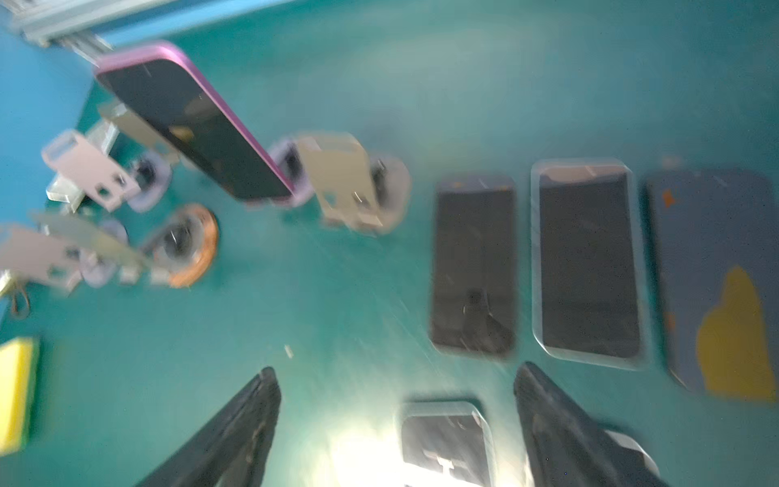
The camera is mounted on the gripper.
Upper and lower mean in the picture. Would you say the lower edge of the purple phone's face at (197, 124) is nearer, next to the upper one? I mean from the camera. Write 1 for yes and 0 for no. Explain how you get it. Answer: Normal (right, down, forward): (-0.08, 0.89, -0.44)
Result: 0
